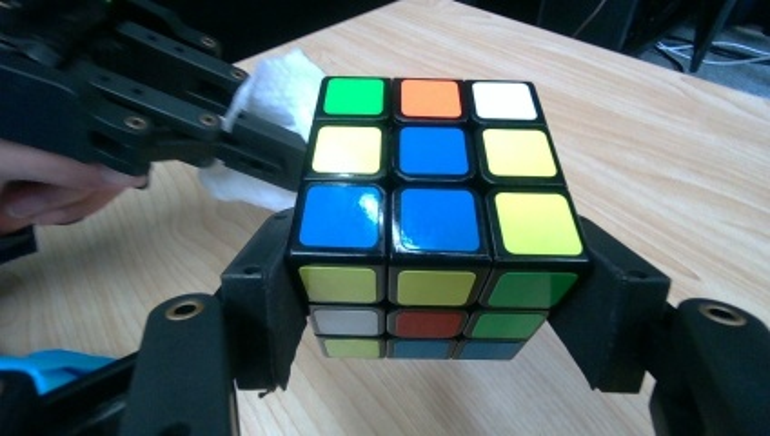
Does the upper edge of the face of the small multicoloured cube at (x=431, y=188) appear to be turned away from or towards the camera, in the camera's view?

away

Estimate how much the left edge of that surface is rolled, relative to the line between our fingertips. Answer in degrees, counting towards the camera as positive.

-1

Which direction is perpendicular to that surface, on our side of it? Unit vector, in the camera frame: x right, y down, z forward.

x=0.00, y=-0.57, z=-0.82

